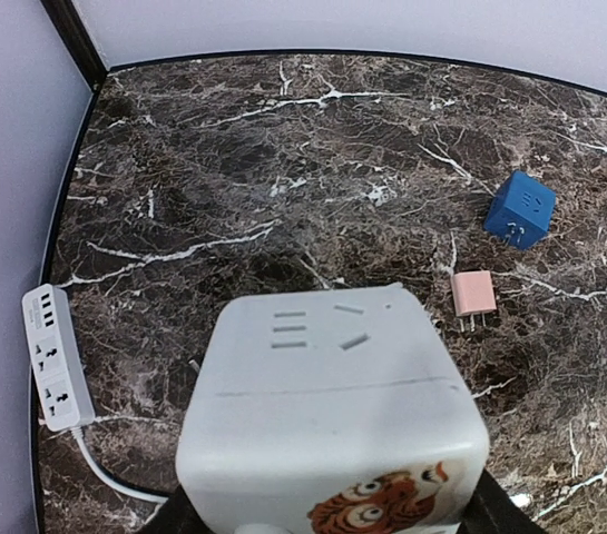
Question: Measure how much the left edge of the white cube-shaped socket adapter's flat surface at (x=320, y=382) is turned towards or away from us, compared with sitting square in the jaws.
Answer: 1° away

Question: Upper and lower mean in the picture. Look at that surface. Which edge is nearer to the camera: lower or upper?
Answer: lower

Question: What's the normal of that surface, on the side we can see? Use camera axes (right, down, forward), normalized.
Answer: x=-0.07, y=-0.90, z=-0.43

